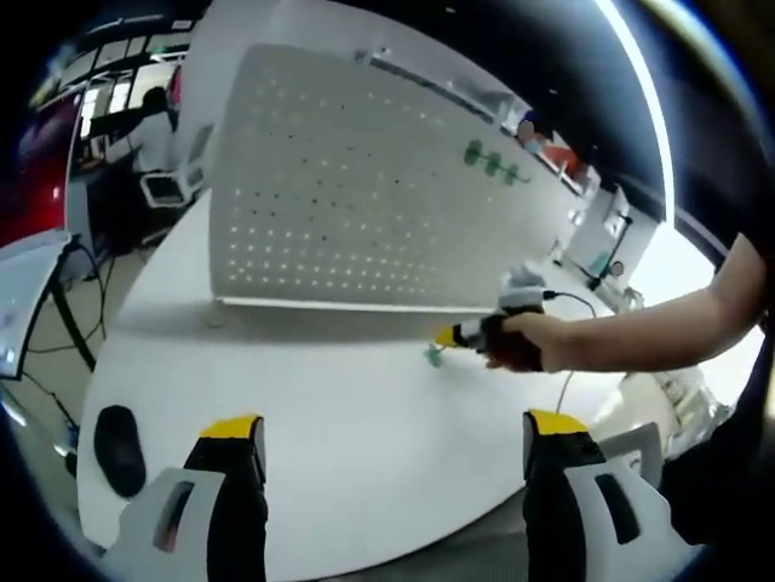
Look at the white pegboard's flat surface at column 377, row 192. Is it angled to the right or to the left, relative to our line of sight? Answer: right
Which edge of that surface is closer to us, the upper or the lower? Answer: the upper edge
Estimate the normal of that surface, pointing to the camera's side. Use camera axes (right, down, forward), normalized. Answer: x=0.34, y=0.60, z=-0.72
